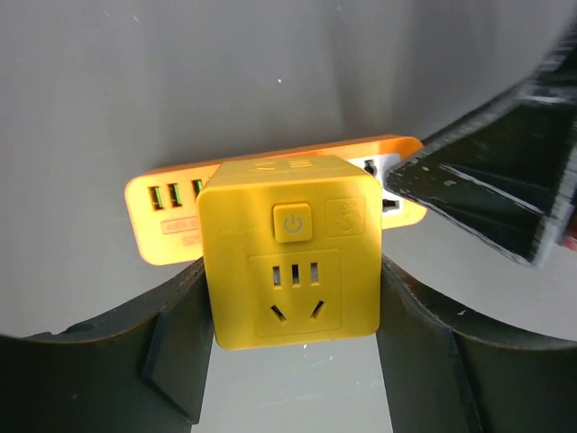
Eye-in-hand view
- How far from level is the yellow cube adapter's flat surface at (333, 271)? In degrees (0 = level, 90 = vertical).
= 2°
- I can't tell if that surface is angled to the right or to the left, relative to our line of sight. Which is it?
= To the right
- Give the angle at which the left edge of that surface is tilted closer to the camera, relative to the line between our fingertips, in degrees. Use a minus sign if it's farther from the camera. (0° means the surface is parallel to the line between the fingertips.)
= 6
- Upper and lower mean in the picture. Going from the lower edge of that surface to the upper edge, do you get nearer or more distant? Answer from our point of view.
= Nearer
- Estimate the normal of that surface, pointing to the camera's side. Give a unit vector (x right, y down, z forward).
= x=0.08, y=0.20, z=-0.98
